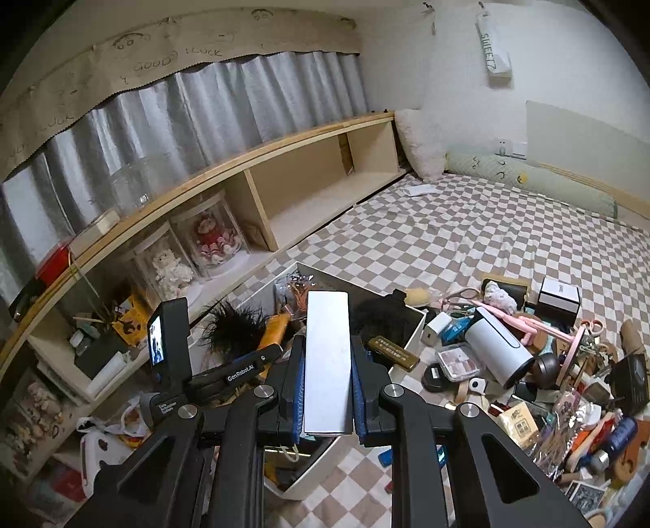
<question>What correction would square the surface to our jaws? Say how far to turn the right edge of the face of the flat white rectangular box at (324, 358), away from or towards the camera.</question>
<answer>0°</answer>
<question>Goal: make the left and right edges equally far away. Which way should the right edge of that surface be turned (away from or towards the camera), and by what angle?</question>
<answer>0°</answer>
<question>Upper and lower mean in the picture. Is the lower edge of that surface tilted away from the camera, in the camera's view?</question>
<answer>nope</answer>
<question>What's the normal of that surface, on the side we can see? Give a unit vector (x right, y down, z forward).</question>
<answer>(0.00, -0.67, -0.75)</answer>
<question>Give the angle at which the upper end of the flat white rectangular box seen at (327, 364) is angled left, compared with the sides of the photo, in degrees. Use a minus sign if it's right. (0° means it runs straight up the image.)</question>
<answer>0</answer>
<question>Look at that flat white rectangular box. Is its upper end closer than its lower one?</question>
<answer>nope</answer>
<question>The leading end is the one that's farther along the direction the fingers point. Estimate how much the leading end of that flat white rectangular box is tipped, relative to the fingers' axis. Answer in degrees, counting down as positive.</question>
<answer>-37</answer>
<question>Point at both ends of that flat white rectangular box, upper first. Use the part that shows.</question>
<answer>(327, 290) and (327, 436)</answer>
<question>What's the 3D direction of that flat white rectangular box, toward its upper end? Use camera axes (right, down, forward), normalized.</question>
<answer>(0.01, -0.75, 0.66)</answer>
